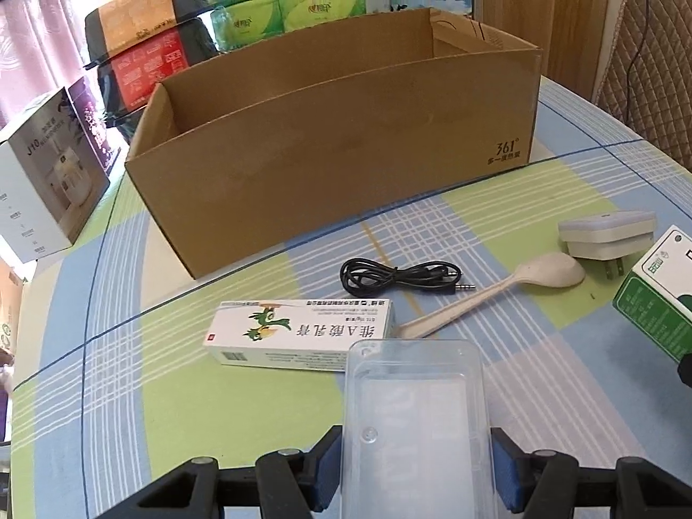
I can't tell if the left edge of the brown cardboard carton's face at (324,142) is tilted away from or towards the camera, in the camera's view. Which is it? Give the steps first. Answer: Normal (right, down, forward): (0.32, 0.67, -0.68)
Result: towards
